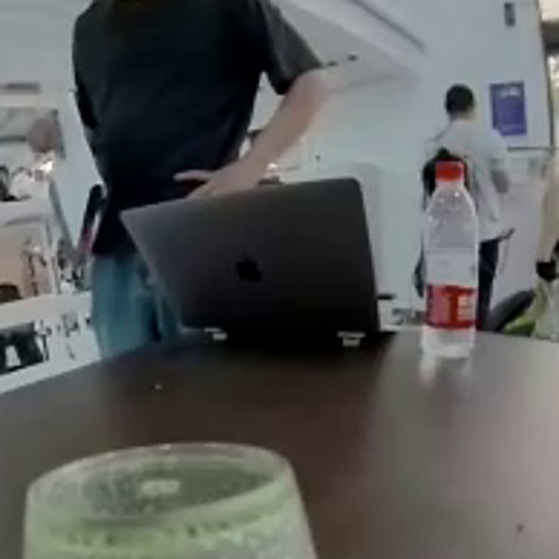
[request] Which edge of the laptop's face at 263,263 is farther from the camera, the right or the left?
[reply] left
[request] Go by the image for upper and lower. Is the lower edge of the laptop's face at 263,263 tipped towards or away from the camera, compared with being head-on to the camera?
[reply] away
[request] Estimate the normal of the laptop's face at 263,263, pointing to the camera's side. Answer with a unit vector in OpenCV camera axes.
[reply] (-0.29, 0.64, -0.71)
